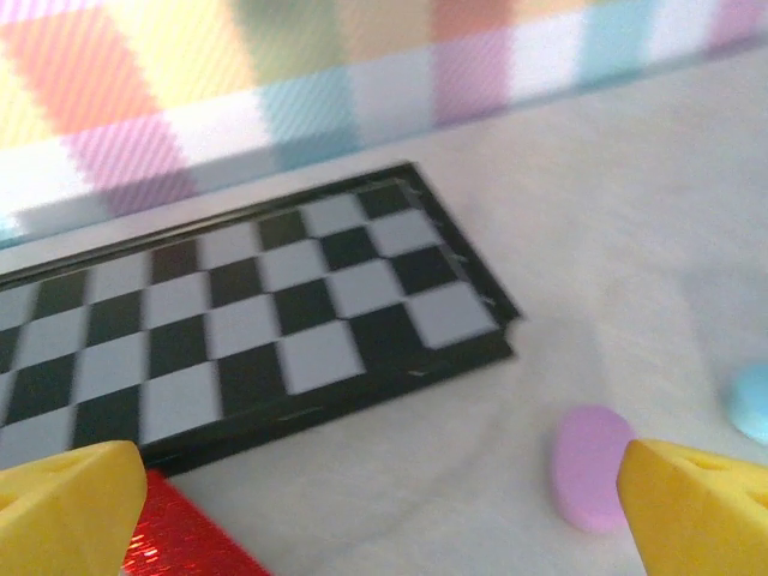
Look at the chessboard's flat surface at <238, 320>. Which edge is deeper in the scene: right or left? the left edge
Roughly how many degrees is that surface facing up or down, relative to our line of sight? 41 deg up
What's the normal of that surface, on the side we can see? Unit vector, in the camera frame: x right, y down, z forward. [-0.09, -0.67, -0.74]
